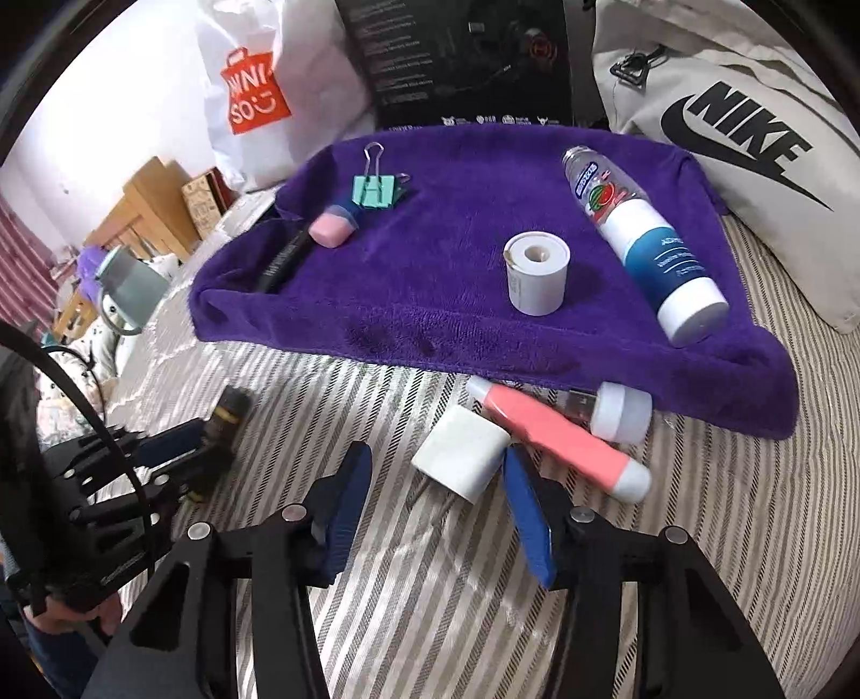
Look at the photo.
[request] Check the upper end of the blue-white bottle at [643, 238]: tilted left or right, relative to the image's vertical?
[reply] left
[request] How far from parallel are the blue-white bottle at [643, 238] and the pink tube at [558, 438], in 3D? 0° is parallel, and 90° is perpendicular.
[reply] 44°
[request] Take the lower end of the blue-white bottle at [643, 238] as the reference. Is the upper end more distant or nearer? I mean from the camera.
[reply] more distant
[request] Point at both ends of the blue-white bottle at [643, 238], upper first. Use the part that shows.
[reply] [566, 151] and [705, 337]
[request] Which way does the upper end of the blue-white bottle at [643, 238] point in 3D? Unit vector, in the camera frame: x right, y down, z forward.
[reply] x=-0.08, y=-0.82, z=0.56
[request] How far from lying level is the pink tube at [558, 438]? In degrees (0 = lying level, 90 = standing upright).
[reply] 1°
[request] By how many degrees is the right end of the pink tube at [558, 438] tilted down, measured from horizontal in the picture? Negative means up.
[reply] 32
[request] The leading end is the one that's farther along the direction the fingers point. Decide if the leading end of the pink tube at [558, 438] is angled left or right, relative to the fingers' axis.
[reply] left
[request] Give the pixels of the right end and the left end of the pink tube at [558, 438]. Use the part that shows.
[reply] [646, 494] and [469, 381]
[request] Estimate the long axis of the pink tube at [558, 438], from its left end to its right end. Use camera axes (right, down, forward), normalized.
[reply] x=0.74, y=0.46, z=-0.49
